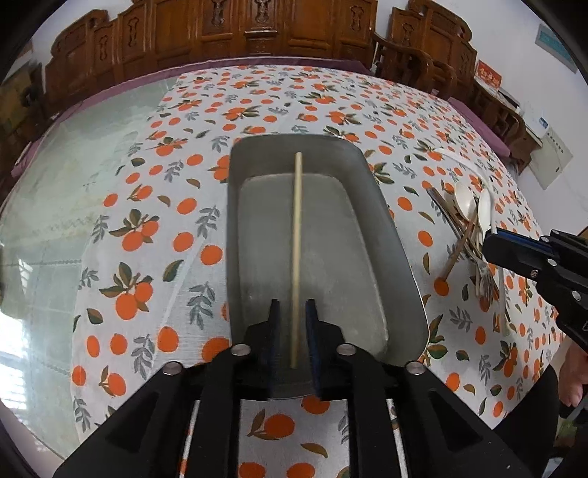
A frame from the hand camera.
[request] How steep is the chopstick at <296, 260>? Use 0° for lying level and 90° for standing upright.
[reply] 2 degrees
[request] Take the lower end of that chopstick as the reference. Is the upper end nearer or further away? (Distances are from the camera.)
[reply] Further away
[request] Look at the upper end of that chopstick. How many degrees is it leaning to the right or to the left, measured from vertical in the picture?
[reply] 1 degree right
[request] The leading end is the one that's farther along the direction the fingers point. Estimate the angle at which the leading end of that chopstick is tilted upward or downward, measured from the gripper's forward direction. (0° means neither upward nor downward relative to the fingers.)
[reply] 49 degrees up
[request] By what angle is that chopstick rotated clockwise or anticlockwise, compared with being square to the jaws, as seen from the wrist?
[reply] 2 degrees clockwise
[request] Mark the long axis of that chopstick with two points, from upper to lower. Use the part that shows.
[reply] <297, 152> and <294, 368>
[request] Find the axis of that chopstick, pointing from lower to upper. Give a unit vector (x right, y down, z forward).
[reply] x=0.02, y=-0.88, z=0.47
